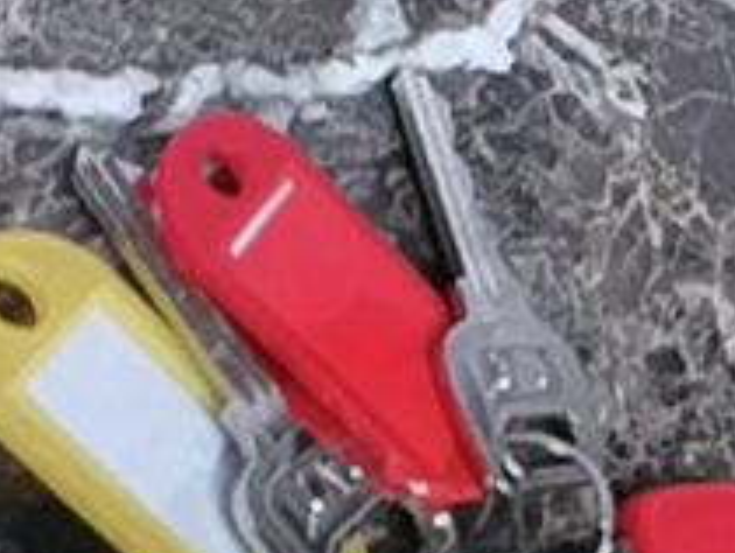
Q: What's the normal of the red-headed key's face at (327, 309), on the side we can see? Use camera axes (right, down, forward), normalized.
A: (0.59, -0.43, -0.68)
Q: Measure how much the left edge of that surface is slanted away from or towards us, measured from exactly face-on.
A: towards by 38 deg
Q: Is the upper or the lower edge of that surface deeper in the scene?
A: upper
